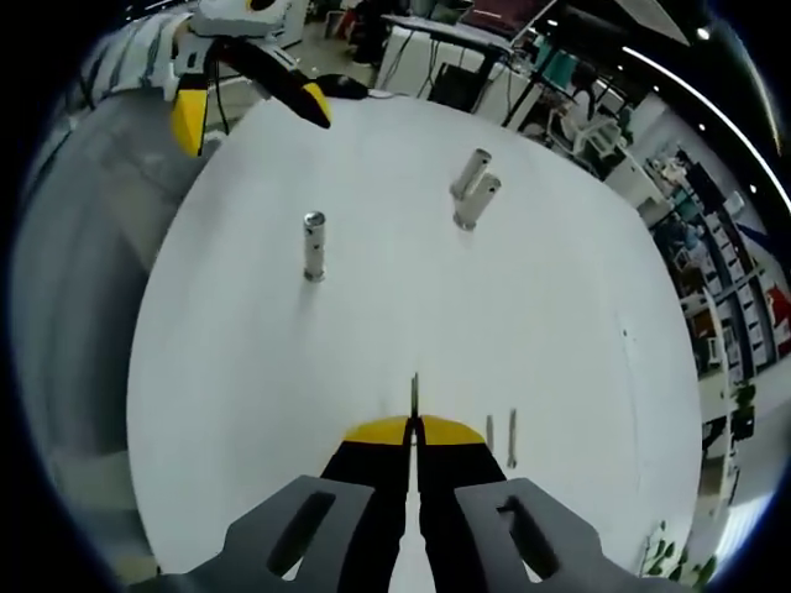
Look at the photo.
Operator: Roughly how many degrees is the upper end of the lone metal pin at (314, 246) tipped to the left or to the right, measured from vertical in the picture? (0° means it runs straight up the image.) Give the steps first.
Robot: Ends: upper (315, 211); lower (314, 281)
Result: 0 deg
